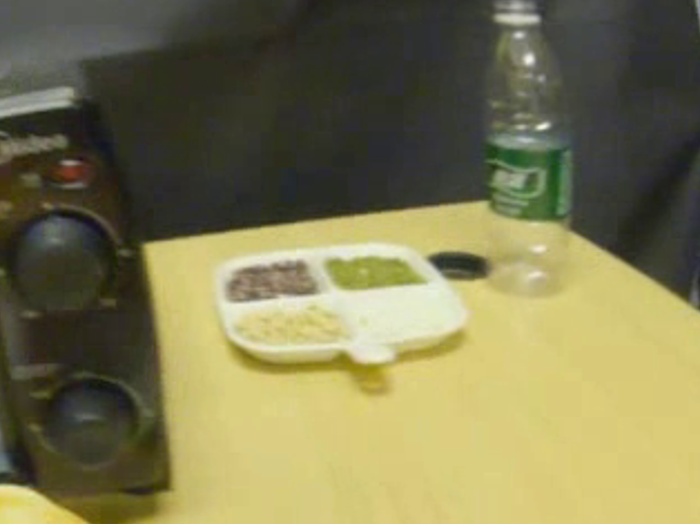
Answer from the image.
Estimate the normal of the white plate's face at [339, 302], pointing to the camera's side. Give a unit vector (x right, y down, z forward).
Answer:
x=-0.02, y=-0.90, z=-0.44
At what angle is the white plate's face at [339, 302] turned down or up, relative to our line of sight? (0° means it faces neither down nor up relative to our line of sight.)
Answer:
60 degrees up
